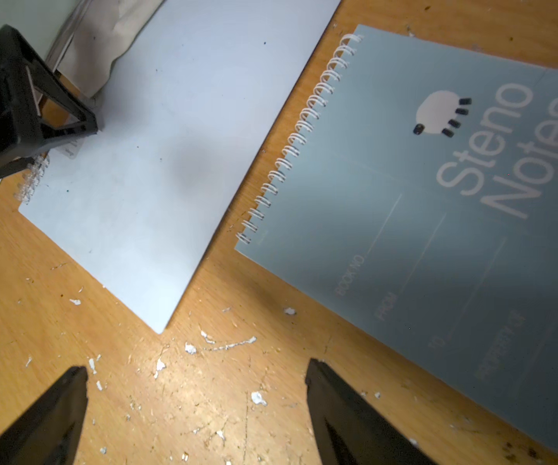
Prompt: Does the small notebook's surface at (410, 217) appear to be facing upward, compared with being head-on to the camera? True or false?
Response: True

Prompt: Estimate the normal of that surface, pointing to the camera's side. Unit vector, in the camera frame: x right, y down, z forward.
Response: [-0.03, -0.16, -0.99]

